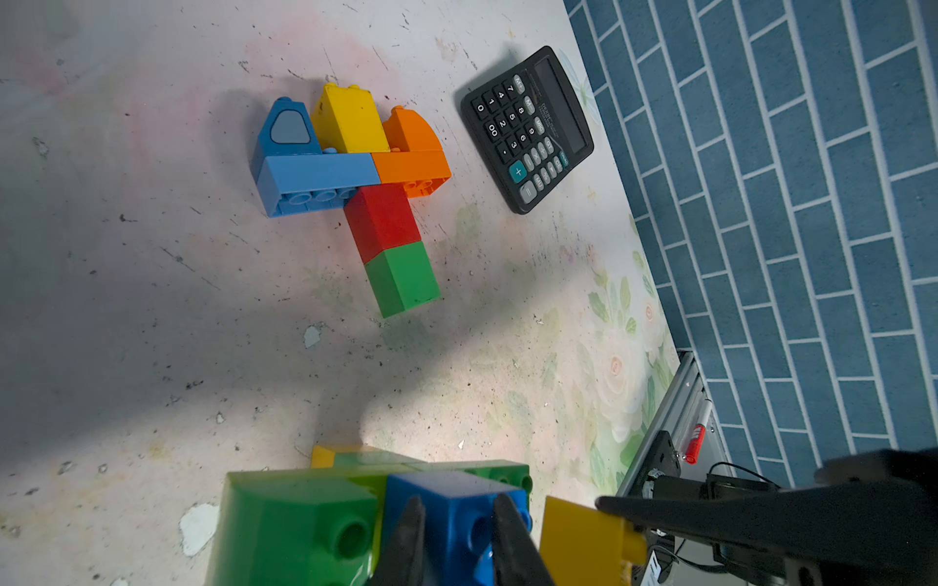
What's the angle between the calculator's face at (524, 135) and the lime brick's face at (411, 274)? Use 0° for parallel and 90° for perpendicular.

7 degrees.

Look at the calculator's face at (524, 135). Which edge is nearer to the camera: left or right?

Left.

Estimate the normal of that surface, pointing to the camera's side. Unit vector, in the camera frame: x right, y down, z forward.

(0.55, -0.11, -0.82)

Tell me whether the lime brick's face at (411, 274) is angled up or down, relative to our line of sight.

Up.

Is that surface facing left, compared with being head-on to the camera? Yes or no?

No.

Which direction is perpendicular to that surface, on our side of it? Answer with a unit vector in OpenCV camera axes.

(0.62, -0.20, -0.76)

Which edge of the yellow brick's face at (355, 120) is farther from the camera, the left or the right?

Right.

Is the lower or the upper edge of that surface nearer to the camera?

Lower.

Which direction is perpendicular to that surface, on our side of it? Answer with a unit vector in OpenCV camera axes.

(0.63, -0.20, -0.75)

